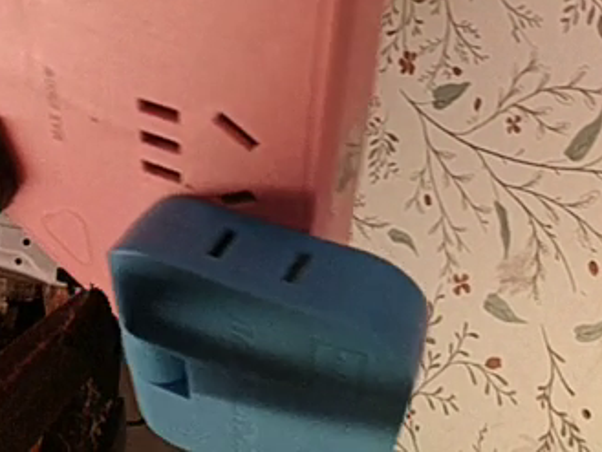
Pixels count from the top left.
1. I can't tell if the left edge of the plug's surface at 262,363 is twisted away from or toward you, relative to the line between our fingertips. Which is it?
away from me
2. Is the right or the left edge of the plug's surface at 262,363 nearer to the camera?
the right edge
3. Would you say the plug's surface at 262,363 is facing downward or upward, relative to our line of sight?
downward
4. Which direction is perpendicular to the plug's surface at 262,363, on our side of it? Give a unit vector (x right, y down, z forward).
x=-0.33, y=0.58, z=-0.74
